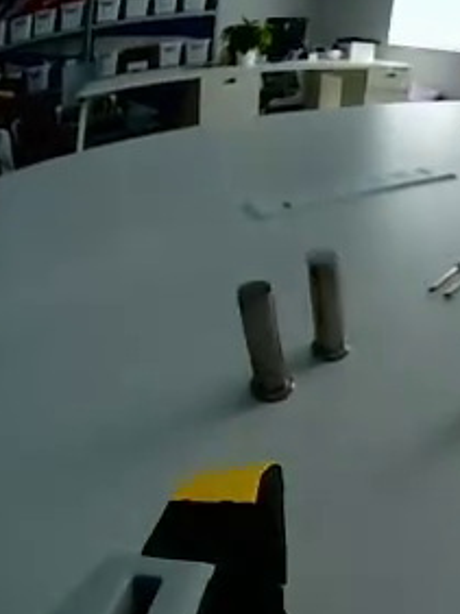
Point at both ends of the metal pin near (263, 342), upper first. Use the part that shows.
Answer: (252, 281) and (277, 401)
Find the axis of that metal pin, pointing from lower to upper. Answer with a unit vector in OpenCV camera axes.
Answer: (-0.18, -0.85, -0.49)
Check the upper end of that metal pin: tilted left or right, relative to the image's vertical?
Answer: left
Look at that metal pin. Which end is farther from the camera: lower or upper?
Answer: lower
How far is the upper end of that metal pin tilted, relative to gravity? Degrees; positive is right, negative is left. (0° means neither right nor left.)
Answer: -1
